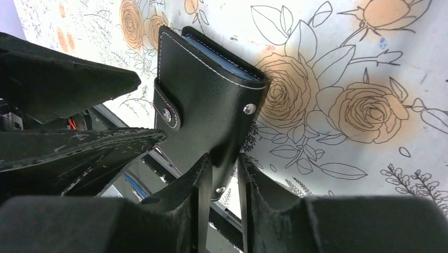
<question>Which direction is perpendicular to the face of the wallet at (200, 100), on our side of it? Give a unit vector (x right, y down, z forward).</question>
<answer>[-0.66, 0.35, -0.66]</answer>
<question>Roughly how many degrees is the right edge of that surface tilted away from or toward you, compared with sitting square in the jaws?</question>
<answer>toward by 41 deg</answer>
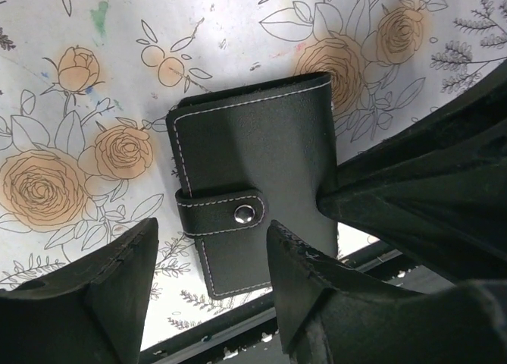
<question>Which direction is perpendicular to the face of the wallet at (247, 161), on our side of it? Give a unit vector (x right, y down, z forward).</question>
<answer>[0.25, 0.38, -0.89]</answer>
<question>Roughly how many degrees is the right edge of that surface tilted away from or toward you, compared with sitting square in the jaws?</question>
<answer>away by 8 deg</answer>
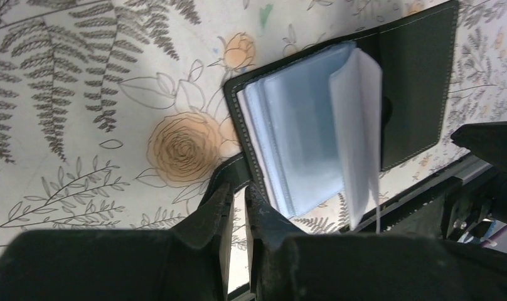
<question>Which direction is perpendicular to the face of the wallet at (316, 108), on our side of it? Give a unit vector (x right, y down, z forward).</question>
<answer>[0.41, 0.33, -0.85]</answer>
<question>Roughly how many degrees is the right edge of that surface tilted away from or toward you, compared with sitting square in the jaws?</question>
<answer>away by 22 deg</answer>
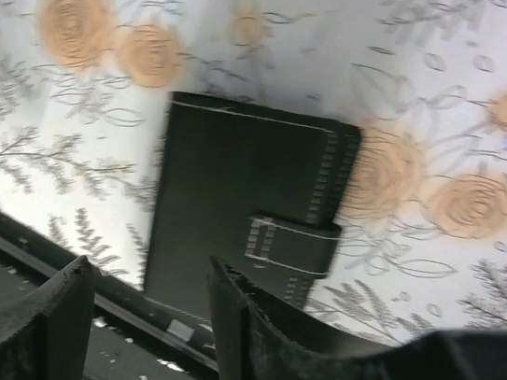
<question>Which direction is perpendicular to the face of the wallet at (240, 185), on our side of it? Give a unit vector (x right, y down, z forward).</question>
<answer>[-0.18, 0.24, -0.95]</answer>
